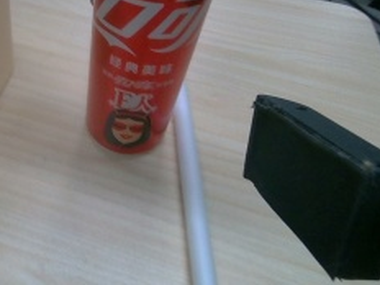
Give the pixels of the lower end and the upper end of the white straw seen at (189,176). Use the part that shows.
(202,284) and (178,81)

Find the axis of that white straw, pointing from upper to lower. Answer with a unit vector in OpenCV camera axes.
[0.09, 0.81, -0.58]

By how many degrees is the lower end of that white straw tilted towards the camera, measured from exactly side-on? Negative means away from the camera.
33

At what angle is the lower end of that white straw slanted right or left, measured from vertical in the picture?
7° right

